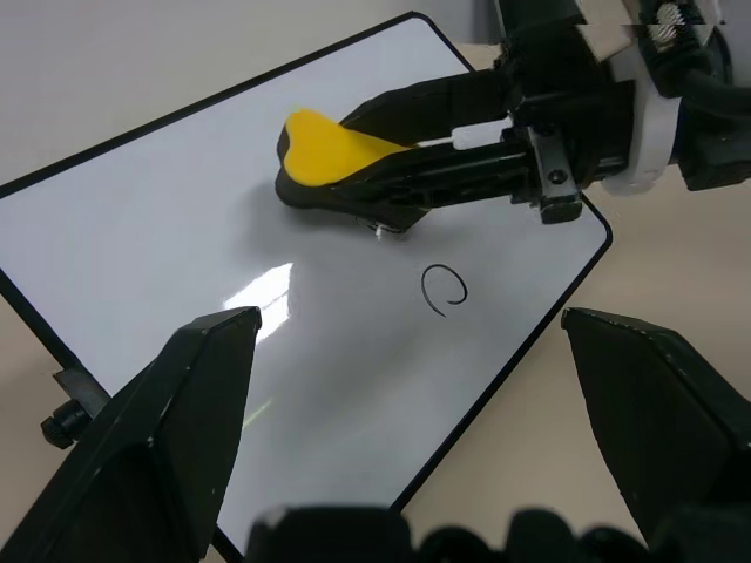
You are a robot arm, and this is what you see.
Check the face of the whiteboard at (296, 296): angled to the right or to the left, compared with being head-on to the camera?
right
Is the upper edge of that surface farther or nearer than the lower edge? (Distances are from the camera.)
farther
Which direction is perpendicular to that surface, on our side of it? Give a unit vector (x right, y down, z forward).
[0.38, -0.35, -0.86]
